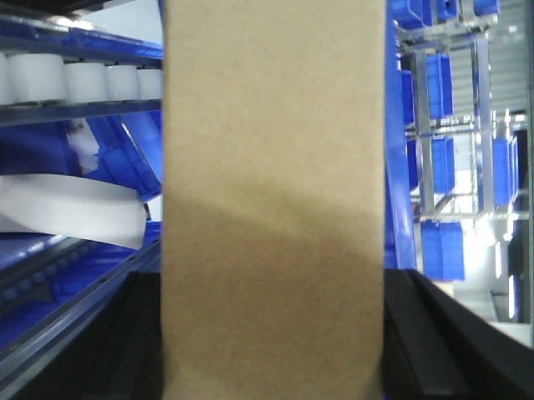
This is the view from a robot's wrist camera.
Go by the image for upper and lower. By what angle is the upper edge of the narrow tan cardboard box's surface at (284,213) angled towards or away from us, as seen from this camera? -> Towards by 4 degrees
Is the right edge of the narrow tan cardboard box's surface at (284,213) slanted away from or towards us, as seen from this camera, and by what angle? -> Towards by 2 degrees
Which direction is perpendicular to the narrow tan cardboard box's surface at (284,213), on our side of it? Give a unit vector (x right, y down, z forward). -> (-0.07, 0.03, -1.00)
